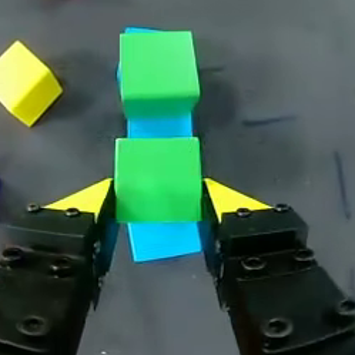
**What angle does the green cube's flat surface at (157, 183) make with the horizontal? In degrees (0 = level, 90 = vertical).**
2°.

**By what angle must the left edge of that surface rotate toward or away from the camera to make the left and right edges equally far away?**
Turn it away from the camera by 1°.

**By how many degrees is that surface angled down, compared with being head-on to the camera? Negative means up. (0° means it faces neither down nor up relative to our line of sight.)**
-6

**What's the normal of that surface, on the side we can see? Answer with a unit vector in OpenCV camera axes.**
(0.08, -0.13, -0.99)

